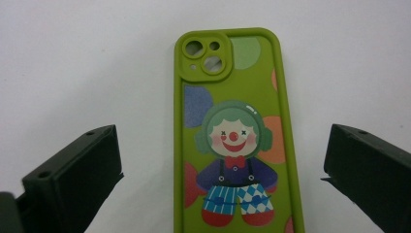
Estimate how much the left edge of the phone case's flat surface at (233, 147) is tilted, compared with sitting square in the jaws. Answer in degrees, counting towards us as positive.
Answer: -4
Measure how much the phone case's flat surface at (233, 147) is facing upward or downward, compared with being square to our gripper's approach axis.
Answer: Upward by 32 deg
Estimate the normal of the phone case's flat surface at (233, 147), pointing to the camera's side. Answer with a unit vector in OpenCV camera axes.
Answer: [-0.07, -0.25, -0.97]
